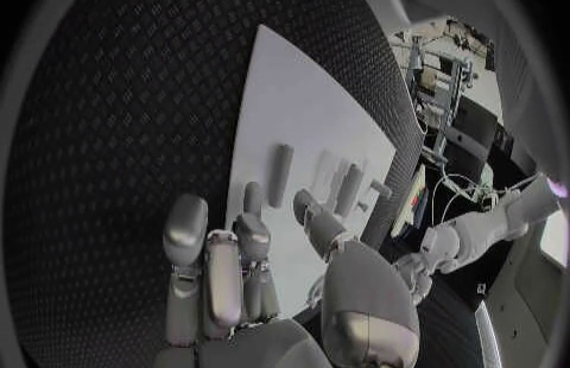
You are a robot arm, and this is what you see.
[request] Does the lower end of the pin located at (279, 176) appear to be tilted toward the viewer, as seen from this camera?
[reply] No.
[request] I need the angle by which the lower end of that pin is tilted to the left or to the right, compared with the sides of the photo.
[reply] To the left by 12 deg.
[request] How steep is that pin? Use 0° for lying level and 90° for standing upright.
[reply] 3 deg.
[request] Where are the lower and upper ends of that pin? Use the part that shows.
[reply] (273, 207) and (286, 144)
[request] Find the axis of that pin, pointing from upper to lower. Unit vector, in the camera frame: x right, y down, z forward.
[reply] x=-0.26, y=0.94, z=0.21
